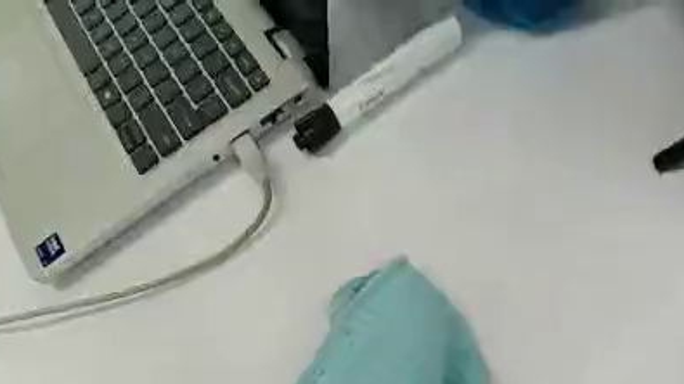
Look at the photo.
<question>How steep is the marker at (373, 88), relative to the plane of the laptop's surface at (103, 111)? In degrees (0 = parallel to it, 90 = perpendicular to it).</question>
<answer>1°</answer>
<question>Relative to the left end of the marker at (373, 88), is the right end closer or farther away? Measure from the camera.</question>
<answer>Farther away</answer>
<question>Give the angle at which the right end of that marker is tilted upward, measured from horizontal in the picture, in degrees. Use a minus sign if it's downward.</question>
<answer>36</answer>
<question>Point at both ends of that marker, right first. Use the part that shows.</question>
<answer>(460, 26) and (296, 145)</answer>
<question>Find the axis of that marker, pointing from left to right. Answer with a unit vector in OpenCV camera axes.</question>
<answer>x=0.82, y=-0.55, z=0.13</answer>
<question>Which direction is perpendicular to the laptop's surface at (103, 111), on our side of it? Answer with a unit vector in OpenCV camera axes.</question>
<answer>x=-0.26, y=-0.60, z=-0.76</answer>
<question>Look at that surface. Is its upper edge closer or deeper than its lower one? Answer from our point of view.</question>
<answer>Deeper</answer>
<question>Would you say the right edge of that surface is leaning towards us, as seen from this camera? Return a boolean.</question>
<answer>True</answer>
